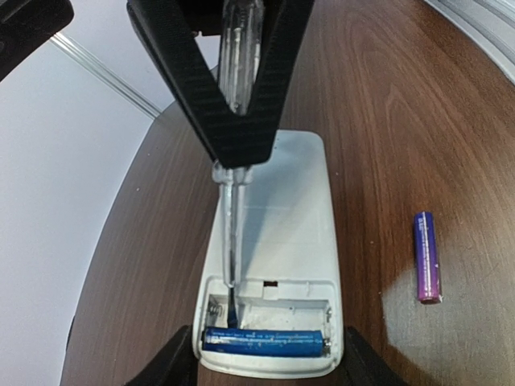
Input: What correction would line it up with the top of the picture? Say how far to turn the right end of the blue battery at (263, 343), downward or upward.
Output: Turn it upward by 3°
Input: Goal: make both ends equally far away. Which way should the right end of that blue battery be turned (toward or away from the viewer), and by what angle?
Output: Turn it away from the viewer by 2°
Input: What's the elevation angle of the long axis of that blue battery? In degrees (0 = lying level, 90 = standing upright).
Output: 38°
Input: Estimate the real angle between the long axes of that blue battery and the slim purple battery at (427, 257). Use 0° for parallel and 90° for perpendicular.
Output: 85°
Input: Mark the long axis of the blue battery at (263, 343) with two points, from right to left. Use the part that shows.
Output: (324, 345) and (203, 338)
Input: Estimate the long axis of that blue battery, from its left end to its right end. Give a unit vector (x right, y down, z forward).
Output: [1.00, 0.03, -0.08]
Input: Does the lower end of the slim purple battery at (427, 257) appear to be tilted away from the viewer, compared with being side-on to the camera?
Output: No
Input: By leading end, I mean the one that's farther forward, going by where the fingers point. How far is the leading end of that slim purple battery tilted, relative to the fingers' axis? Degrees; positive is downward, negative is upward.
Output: -36
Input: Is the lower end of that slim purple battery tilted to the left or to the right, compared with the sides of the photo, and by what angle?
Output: To the right by 5°
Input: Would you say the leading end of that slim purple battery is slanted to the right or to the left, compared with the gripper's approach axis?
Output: To the right
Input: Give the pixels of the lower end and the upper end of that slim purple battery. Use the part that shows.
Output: (429, 304) and (422, 212)
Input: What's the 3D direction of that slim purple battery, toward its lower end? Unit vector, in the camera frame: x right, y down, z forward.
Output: [-0.15, 0.85, -0.51]
